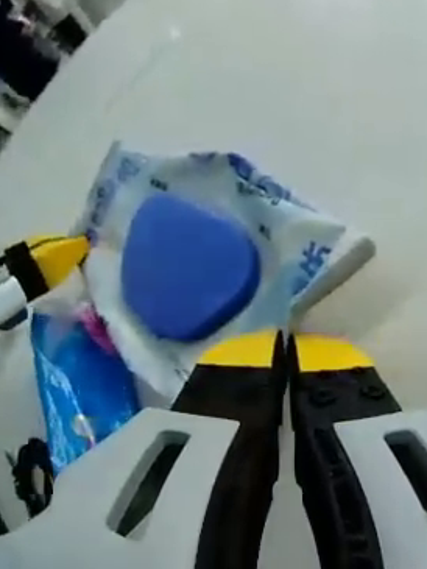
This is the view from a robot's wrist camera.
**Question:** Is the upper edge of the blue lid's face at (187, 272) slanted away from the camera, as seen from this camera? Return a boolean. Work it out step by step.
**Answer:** Normal (right, down, forward): x=-0.62, y=-0.17, z=-0.77
Result: True

